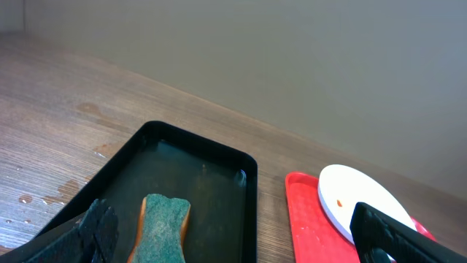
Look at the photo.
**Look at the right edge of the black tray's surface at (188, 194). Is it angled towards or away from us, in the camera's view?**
Away

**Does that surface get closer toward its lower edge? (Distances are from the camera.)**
Yes

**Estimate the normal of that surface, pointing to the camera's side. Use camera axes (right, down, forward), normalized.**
[0.35, -0.81, -0.47]

